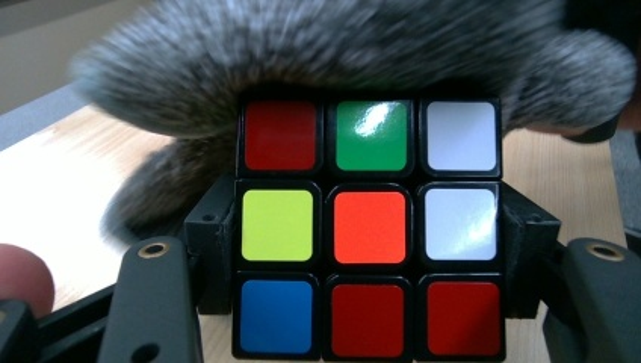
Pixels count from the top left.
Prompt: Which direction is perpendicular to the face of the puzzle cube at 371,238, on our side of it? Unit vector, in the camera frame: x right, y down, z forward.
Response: x=-0.05, y=-0.06, z=-1.00

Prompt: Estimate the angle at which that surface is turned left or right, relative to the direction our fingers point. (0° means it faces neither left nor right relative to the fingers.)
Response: 3 deg left

